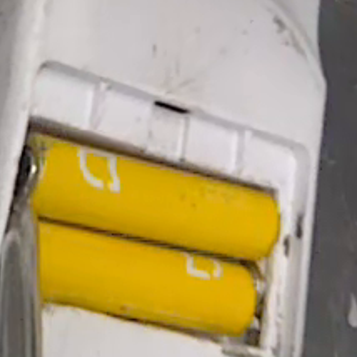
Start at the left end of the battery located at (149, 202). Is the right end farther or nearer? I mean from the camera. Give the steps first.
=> Ends: right (278, 235); left (24, 171)
Axis, left to right (right, down, forward): (0.88, 0.21, 0.43)
Result: farther
